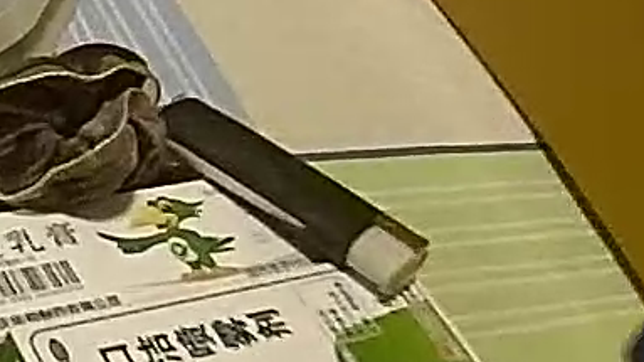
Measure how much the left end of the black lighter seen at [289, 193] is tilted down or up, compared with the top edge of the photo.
up by 34 degrees
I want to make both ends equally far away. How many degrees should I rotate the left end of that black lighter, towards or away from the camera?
turn it towards the camera by 20 degrees
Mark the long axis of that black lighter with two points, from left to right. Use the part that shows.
[161, 110] and [414, 279]
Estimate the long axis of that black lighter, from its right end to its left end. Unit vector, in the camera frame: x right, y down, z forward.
x=-0.80, y=-0.50, z=0.33
